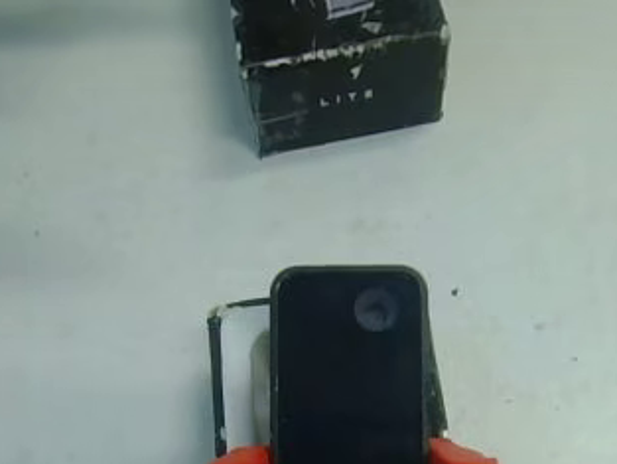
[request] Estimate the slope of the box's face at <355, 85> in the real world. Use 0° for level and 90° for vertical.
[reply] 86°
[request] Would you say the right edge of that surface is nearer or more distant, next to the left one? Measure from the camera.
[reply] more distant
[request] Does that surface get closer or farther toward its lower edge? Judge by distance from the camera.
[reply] farther
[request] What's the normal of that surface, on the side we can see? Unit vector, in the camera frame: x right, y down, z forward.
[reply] [0.15, 0.68, -0.72]
